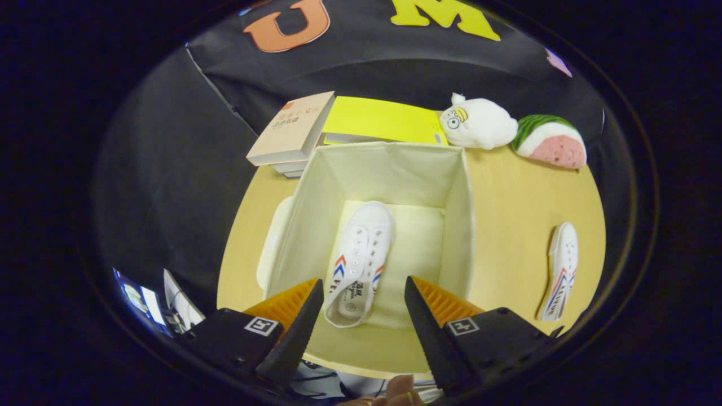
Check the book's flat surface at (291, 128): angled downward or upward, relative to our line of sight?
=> up
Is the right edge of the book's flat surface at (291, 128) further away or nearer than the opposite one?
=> nearer
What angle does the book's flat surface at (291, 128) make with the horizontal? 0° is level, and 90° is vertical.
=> 3°
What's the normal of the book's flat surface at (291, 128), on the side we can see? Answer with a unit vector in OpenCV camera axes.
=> (-0.19, -0.41, -0.89)
